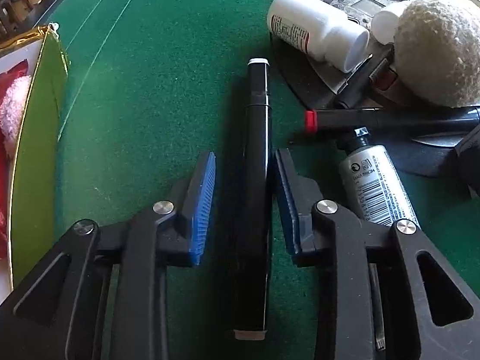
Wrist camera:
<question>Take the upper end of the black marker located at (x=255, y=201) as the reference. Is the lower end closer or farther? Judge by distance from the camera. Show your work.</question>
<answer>Ends: lower (x=247, y=339); upper (x=260, y=58)
Axis, upper to lower (right, down, forward): x=-0.07, y=0.93, z=-0.36
Result: Closer.</answer>
